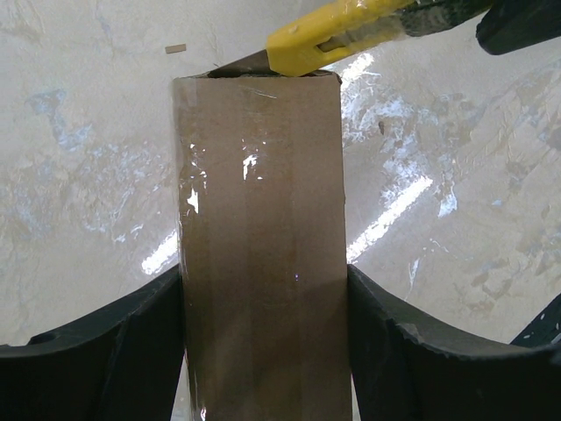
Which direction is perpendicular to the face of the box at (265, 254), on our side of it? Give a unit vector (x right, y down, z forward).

(0.09, 0.02, -1.00)

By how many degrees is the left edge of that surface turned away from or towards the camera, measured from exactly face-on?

towards by 3 degrees

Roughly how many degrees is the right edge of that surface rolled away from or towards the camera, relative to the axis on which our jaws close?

away by 5 degrees

